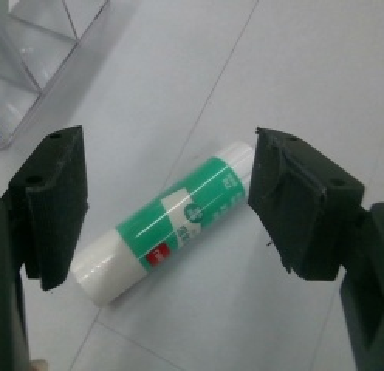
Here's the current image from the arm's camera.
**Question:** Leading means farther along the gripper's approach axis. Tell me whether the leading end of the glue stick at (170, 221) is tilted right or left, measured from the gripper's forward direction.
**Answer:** right

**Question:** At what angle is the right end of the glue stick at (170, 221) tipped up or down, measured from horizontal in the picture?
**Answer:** 37° up

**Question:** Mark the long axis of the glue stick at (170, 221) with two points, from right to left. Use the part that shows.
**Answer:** (257, 154) and (82, 288)

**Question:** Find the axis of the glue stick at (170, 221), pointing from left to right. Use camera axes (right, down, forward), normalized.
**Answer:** x=0.77, y=-0.59, z=0.22

